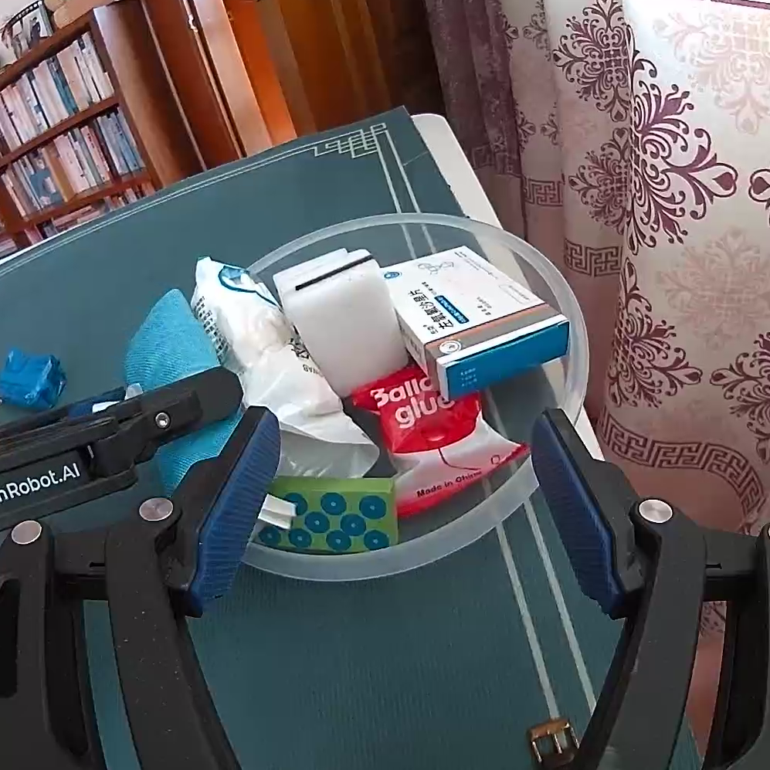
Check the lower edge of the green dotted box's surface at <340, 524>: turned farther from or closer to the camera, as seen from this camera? Farther.
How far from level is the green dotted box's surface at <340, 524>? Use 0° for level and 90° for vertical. 51°.
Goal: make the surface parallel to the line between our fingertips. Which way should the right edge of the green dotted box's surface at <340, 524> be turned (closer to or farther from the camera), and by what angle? Turn it farther from the camera by 3°.
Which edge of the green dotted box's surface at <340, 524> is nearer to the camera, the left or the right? Right.
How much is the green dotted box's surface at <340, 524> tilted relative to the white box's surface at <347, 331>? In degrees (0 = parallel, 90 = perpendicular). 20°.
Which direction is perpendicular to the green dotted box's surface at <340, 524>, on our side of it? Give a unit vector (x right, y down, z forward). (-0.08, 0.24, -0.97)
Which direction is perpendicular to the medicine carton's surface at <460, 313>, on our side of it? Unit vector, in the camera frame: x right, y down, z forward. (-0.18, -0.70, -0.69)
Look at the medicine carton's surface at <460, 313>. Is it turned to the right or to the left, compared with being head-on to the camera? Left.
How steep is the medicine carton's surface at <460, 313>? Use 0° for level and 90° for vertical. 9°.
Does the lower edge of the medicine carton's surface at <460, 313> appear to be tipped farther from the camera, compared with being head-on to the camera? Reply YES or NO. NO
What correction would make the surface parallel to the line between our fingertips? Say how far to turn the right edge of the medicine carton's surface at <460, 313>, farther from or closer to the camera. Turn it farther from the camera by 9°.
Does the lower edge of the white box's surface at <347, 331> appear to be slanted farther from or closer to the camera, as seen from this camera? Farther.
